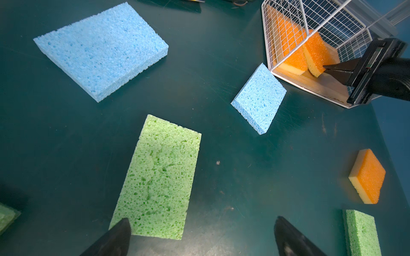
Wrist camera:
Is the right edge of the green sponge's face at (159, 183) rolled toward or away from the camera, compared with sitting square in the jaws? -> Away.
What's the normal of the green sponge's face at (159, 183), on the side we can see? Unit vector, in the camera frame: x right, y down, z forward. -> (0.41, -0.31, -0.85)
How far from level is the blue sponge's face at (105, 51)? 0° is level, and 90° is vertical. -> 1°.
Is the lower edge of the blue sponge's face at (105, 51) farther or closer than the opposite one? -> Closer.
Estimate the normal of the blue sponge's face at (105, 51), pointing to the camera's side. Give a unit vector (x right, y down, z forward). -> (0.41, -0.31, -0.86)
